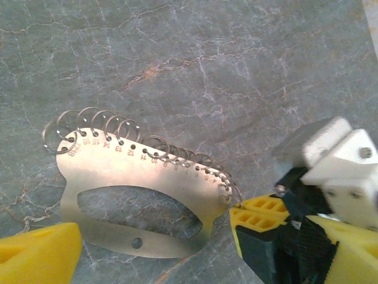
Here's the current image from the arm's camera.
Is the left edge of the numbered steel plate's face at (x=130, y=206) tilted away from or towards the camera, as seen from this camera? Towards.
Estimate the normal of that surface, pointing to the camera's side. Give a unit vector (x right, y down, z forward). x=0.51, y=-0.18, z=-0.84
